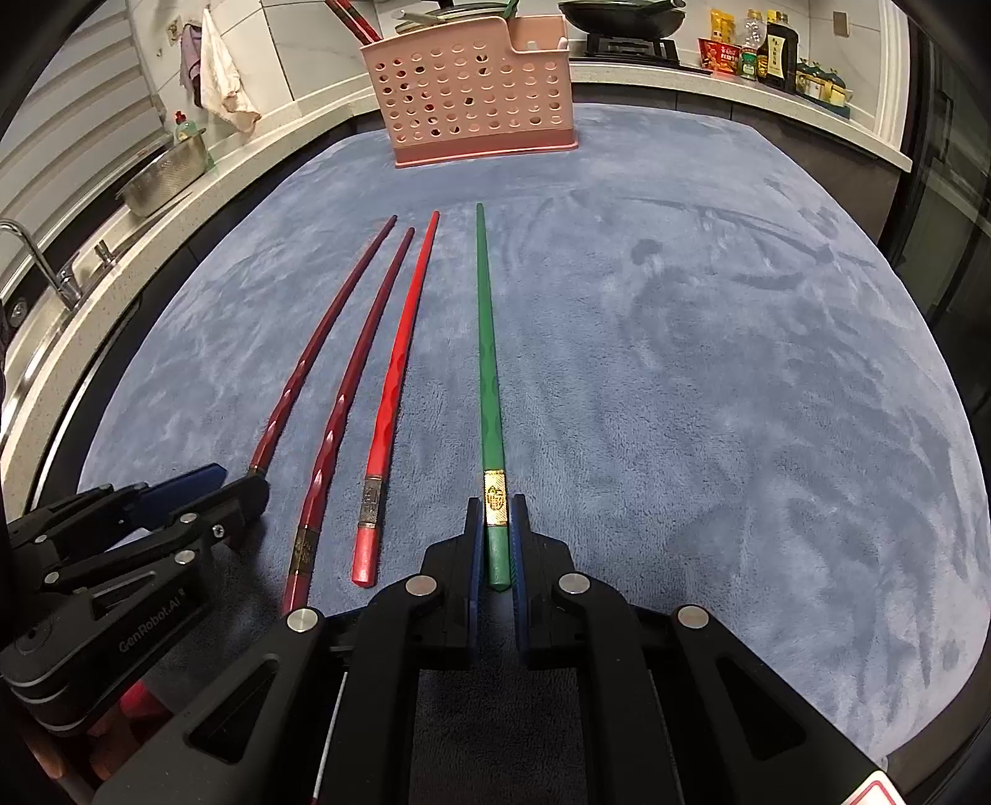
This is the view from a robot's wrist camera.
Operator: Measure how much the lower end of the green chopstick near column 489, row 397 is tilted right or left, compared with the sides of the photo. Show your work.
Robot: Ends: lower column 501, row 591; upper column 479, row 203
Result: Right by 3 degrees
